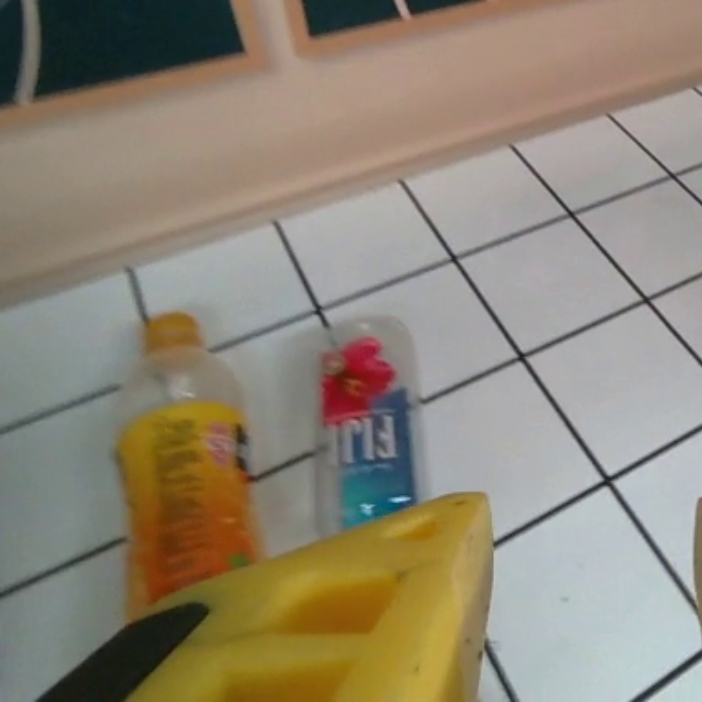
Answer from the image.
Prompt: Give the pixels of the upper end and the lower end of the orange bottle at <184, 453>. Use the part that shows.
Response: <169, 312> and <201, 601>

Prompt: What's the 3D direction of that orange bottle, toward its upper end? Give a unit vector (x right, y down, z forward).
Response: (-0.23, -0.73, 0.65)

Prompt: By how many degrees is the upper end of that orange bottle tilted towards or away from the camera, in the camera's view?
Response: away from the camera by 37°

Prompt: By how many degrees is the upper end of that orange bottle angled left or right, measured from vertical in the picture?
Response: left by 6°

